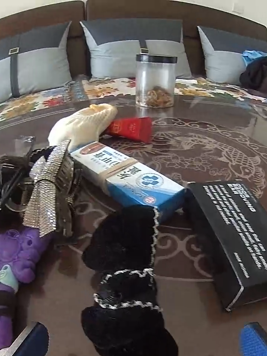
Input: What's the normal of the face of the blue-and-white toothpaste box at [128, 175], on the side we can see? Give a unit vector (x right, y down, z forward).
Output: (-0.07, -0.81, -0.58)
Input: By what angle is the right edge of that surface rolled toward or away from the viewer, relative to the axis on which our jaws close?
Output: Toward the viewer by 3 deg
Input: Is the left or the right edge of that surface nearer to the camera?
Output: The right edge
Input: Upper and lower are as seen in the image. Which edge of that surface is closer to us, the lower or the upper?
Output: The lower edge
